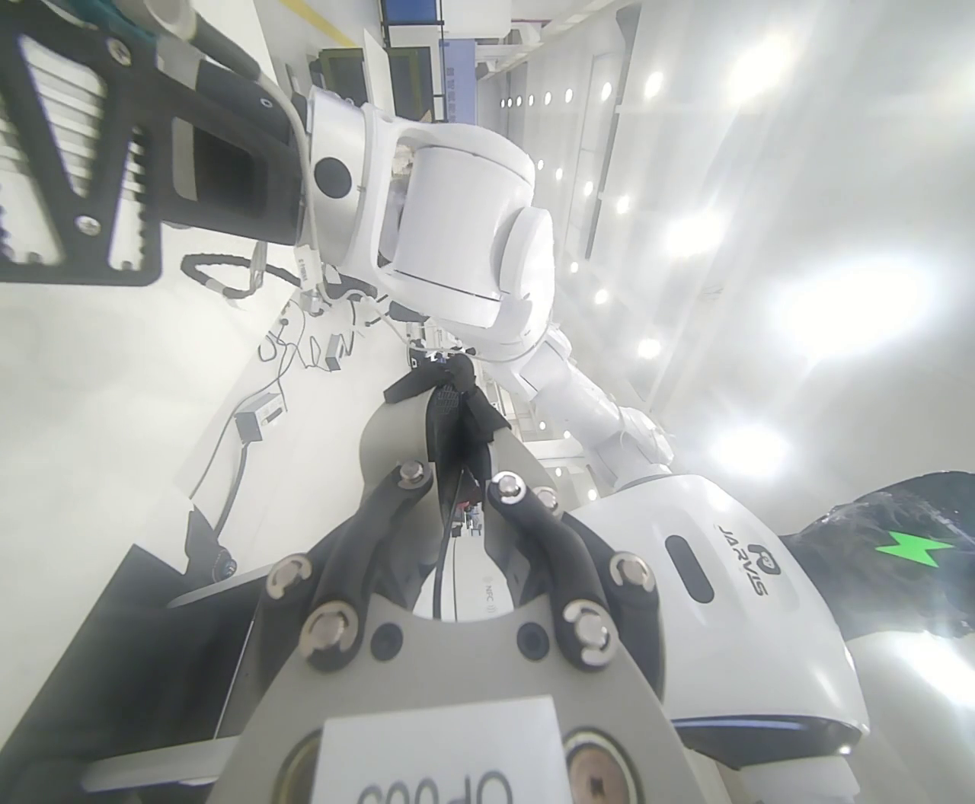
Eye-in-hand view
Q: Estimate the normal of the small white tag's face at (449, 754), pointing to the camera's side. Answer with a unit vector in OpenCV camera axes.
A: (0.02, -0.84, -0.54)
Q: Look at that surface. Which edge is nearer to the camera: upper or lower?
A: lower
